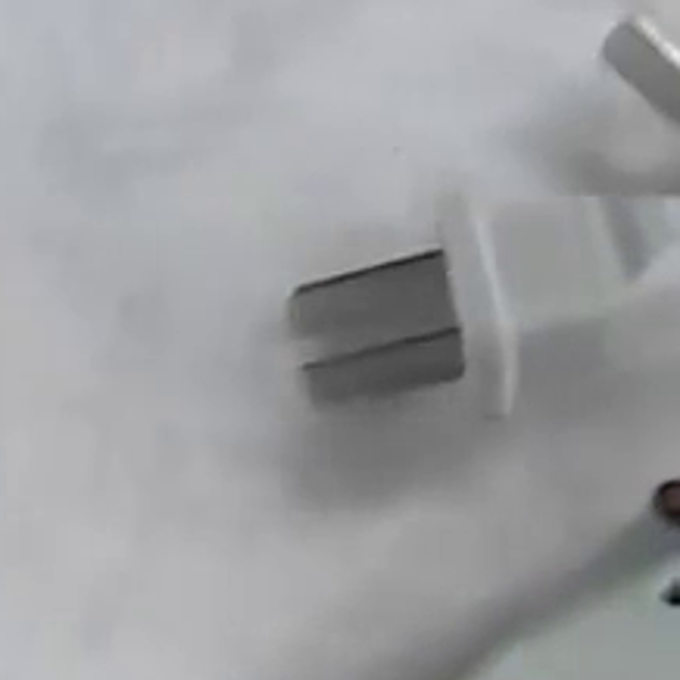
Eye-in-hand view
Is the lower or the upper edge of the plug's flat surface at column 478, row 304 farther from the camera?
the upper edge
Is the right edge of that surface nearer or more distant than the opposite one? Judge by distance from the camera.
more distant
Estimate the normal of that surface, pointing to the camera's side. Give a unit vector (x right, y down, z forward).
x=0.17, y=-0.30, z=-0.94
